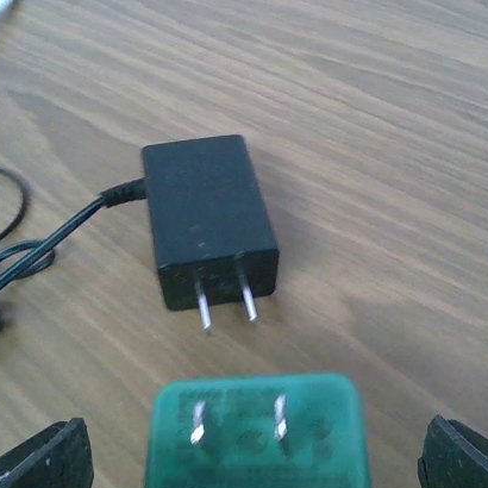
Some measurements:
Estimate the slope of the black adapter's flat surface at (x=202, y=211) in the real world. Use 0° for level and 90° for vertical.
9°
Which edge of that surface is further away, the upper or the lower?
upper
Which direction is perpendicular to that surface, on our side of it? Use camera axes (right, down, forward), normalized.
[0.00, -0.61, -0.79]
